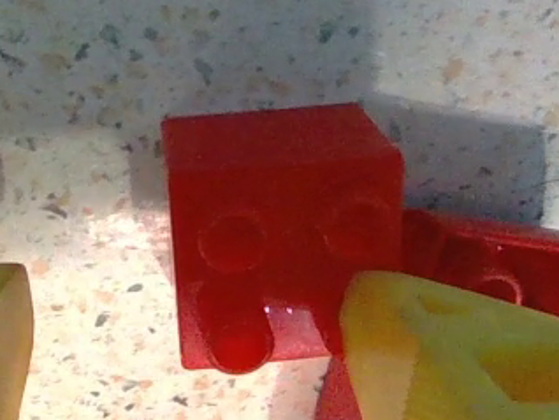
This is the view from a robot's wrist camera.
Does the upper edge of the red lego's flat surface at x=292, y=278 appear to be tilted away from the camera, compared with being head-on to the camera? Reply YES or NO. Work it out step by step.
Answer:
Normal (right, down, forward): [0.17, 0.41, -0.90]
Result: NO
